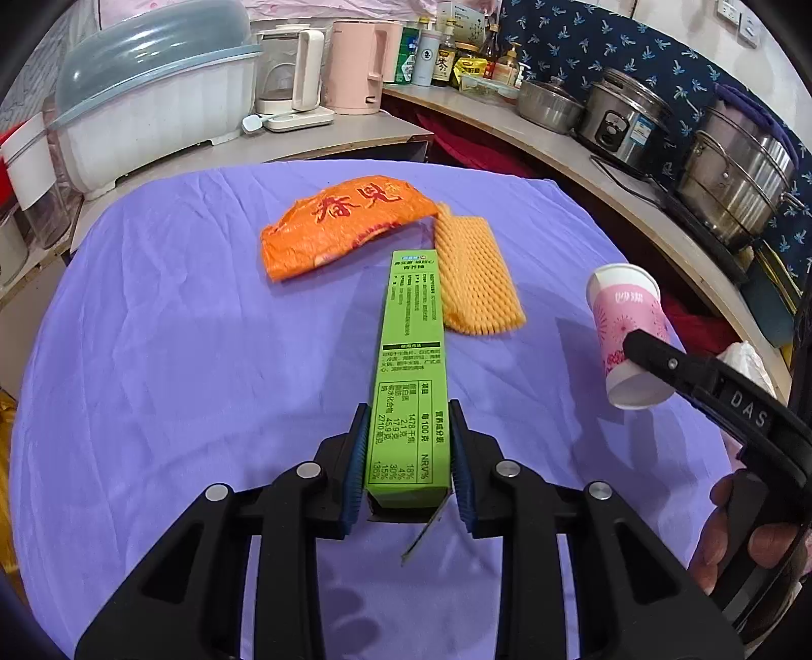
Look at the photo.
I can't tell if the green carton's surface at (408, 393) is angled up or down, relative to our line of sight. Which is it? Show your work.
Normal (right, down, forward): x=-0.10, y=-0.74, z=-0.67
Result: up
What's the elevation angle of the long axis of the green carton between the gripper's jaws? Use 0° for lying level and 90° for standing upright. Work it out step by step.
Ends: lower (404, 512); upper (417, 249)
Axis, upper to lower (right, down, forward): x=-0.05, y=0.67, z=-0.74
Up: x=0.19, y=-0.59, z=-0.78
Result: 10°
